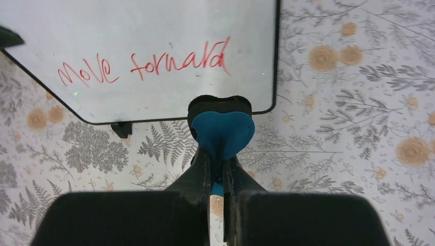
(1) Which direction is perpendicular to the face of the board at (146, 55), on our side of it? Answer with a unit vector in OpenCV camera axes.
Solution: (-0.07, 0.80, -0.59)
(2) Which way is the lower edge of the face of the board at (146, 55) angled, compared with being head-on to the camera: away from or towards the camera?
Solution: away from the camera
